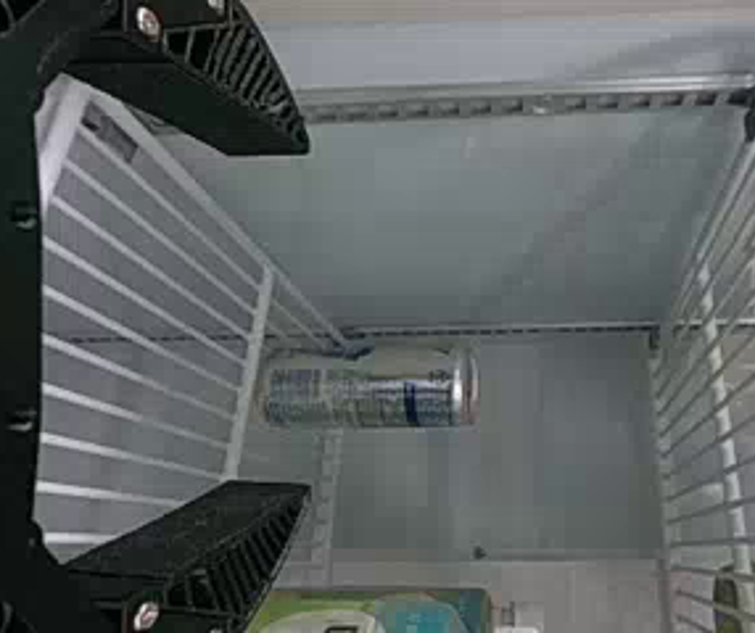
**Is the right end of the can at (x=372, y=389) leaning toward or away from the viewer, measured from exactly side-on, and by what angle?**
Toward the viewer by 18°

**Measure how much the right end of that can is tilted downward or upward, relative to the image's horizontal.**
Upward by 1°

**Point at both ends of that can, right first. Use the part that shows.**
(x=476, y=387) and (x=257, y=392)

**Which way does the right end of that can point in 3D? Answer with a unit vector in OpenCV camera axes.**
x=0.96, y=-0.03, z=-0.29

